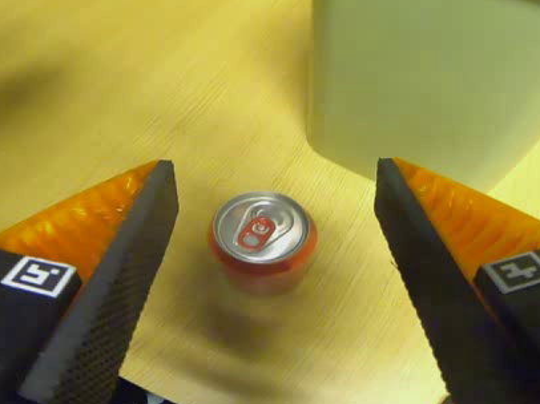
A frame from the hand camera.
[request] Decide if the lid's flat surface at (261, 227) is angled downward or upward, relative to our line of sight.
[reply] up
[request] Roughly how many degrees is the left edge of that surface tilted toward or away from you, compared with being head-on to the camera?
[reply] 2° toward
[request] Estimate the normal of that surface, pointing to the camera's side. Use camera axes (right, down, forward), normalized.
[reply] (0.05, -0.27, -0.96)
